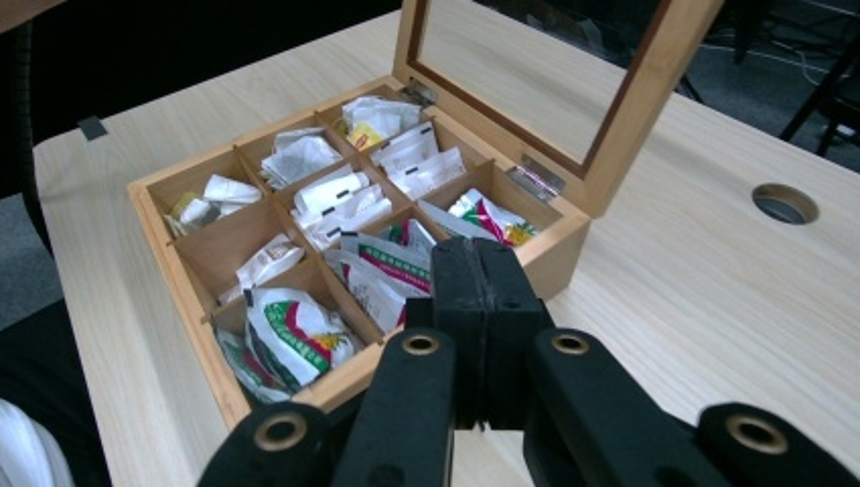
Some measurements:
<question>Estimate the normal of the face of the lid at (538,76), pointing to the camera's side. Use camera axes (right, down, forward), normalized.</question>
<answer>(-0.77, 0.25, -0.59)</answer>
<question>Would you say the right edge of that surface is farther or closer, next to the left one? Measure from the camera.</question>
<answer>Closer</answer>
